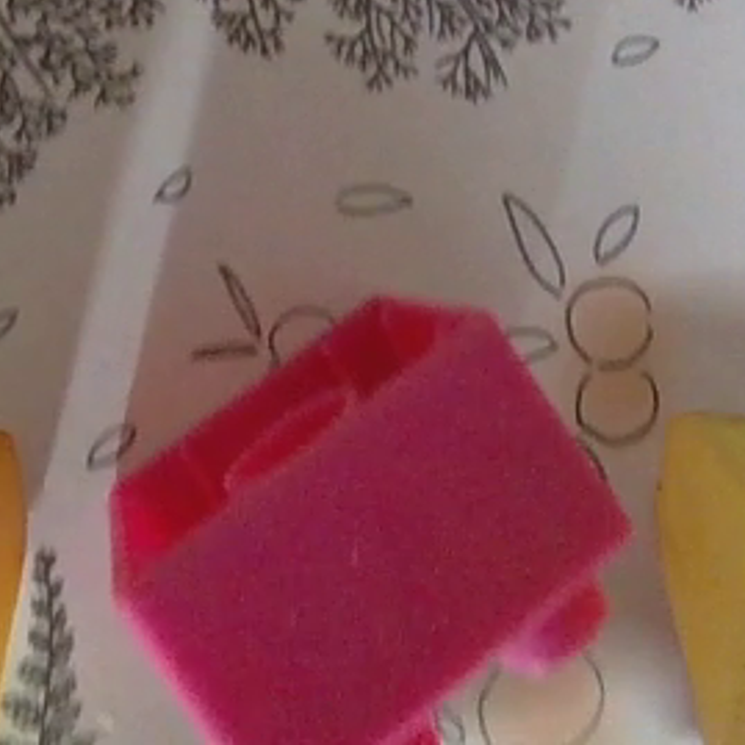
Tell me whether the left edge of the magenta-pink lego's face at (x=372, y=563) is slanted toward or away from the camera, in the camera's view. toward
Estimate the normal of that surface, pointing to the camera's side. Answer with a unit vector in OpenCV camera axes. [0.17, 0.05, -0.98]
